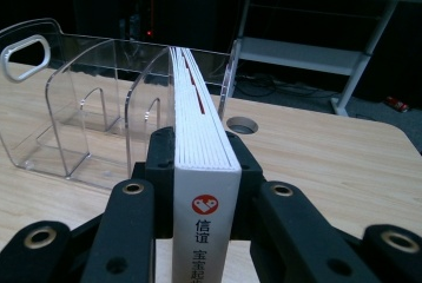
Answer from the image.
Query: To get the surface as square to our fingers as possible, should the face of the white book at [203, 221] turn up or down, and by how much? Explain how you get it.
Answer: Normal (right, down, forward): (0.13, 0.42, -0.90)
Fingers: (-0.15, -0.31, 0.94)
Result: turn it 7° up
